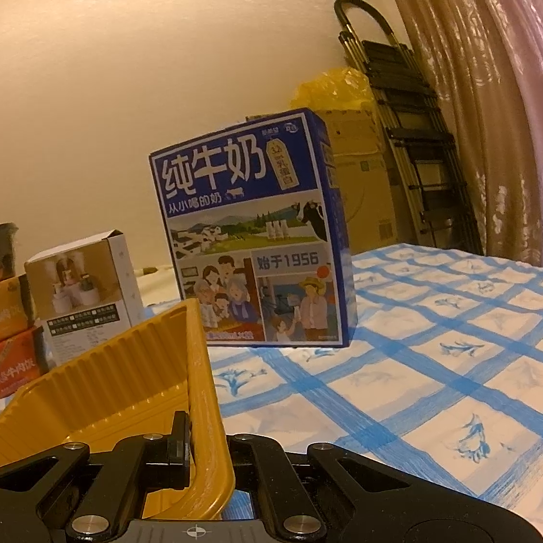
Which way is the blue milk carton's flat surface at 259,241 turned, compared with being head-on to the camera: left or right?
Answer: Left
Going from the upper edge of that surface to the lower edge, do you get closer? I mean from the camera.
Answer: No
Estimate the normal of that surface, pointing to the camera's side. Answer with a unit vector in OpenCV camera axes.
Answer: x=-0.34, y=0.22, z=-0.92
